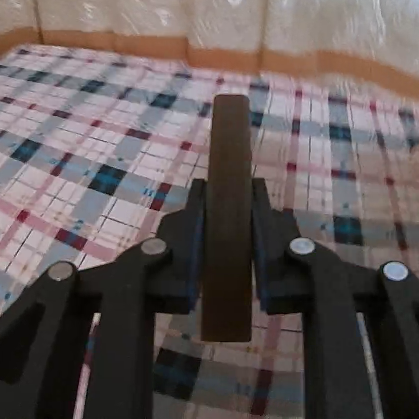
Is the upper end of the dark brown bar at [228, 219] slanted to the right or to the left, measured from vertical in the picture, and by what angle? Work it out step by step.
Ends: upper [233, 94]; lower [222, 341]
Result: to the right by 2°
